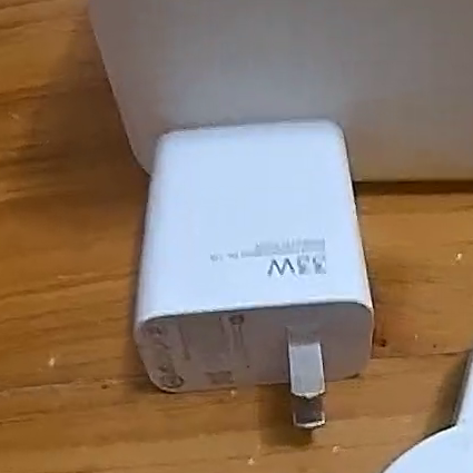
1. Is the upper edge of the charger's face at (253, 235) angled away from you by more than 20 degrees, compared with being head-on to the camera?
Yes
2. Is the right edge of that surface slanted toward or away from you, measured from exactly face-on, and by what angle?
Toward me by 5 degrees
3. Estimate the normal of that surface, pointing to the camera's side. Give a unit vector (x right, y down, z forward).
(-0.08, -0.69, -0.72)
